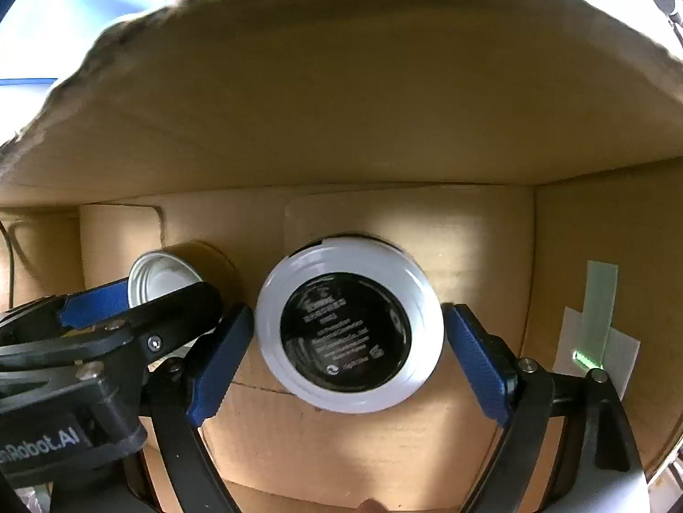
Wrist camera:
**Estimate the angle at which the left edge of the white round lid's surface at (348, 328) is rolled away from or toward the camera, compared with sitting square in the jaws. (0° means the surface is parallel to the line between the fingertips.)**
Away from the camera by 7°

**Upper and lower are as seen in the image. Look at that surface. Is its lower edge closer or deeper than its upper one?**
Deeper

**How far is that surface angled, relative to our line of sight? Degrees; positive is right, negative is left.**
-7

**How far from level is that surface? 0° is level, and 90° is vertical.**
1°

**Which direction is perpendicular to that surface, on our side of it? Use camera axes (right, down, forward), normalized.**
x=-0.14, y=0.11, z=-0.98

